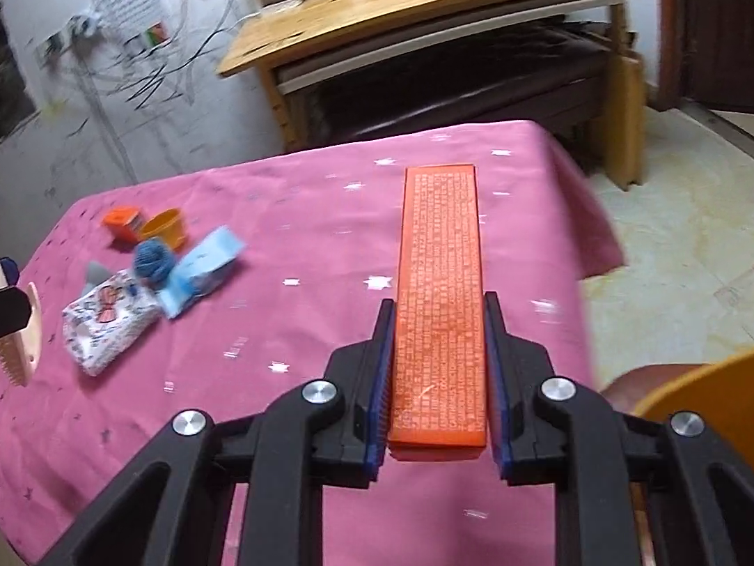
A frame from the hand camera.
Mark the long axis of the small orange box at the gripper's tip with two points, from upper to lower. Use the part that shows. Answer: (x=439, y=164) and (x=440, y=461)
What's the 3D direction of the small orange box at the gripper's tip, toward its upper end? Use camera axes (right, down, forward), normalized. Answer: [0.08, -0.87, 0.49]
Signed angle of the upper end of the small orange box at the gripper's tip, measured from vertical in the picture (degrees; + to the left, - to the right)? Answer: 0
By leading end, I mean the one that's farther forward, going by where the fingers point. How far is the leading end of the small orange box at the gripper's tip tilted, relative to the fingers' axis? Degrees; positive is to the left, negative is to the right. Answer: 0
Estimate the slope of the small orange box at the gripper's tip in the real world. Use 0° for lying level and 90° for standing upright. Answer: 11°.
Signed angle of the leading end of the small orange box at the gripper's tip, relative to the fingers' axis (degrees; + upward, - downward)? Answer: 35
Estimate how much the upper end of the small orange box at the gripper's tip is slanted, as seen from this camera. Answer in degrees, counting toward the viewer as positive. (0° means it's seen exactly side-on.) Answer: -29
